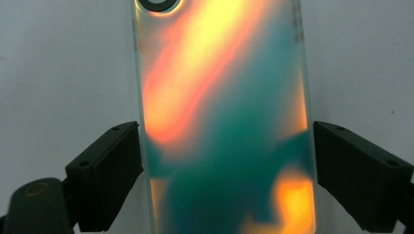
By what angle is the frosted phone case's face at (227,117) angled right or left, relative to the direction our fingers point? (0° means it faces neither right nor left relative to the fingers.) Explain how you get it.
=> Normal (right, down, forward): x=-0.01, y=-0.03, z=-1.00
Fingers: x=0.00, y=-0.30, z=0.95
Result: 1° left.
